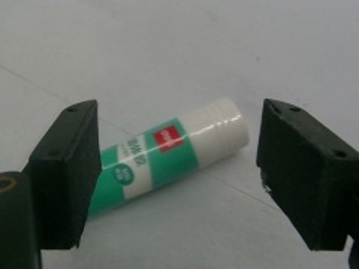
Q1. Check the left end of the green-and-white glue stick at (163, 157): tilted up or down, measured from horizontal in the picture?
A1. Down.

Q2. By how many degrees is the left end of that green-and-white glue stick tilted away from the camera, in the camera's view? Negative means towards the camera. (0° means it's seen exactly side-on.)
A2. -7

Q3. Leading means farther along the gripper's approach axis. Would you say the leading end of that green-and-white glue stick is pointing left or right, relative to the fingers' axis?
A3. Right.

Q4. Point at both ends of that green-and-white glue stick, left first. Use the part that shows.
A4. (81, 196) and (242, 118)

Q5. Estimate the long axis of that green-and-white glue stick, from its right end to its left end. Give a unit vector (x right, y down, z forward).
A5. x=-0.89, y=0.43, z=-0.18

